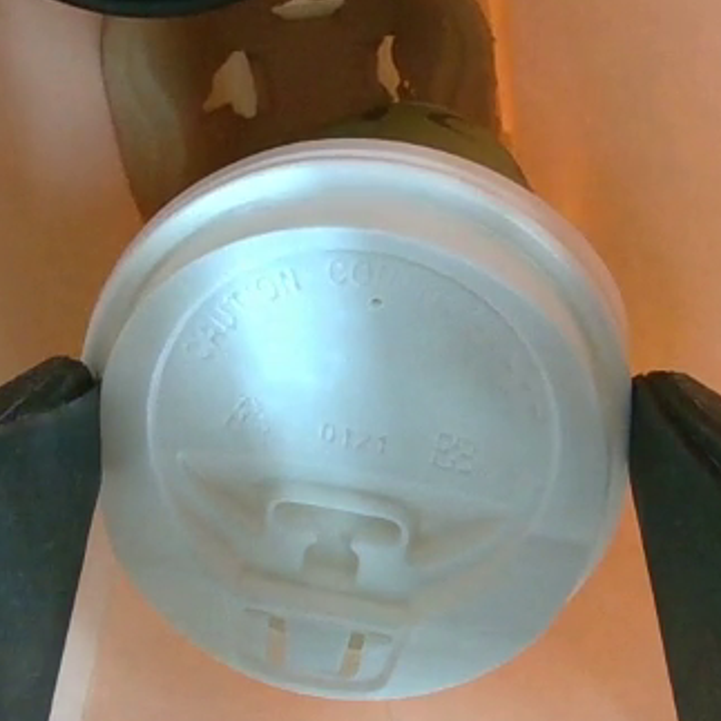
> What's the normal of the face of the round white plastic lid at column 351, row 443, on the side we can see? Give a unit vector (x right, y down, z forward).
(-0.11, 0.44, -0.89)
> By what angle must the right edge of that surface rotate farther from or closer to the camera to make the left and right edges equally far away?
Turn it 8 degrees farther from the camera.
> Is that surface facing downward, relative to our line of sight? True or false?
True.
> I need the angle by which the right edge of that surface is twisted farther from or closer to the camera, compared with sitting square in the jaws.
6 degrees closer.
